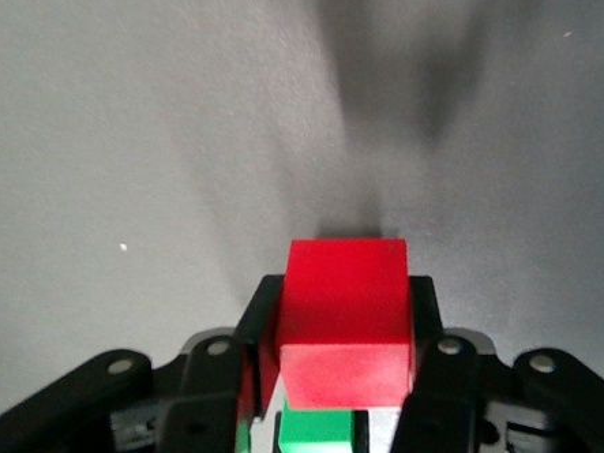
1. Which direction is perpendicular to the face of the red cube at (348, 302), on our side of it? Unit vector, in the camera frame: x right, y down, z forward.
x=-0.15, y=-0.63, z=-0.77
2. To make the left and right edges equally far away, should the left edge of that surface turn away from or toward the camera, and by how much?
turn it 6 degrees toward the camera
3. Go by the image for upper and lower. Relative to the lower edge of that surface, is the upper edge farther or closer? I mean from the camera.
farther
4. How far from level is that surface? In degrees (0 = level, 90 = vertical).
86 degrees
